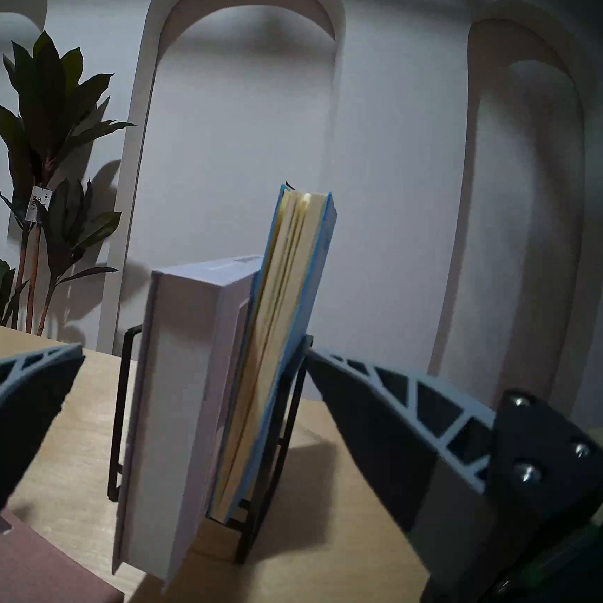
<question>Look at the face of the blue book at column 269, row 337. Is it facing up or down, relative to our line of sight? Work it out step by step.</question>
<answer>Normal (right, down, forward): x=-0.19, y=0.14, z=-0.97
Result: Down</answer>
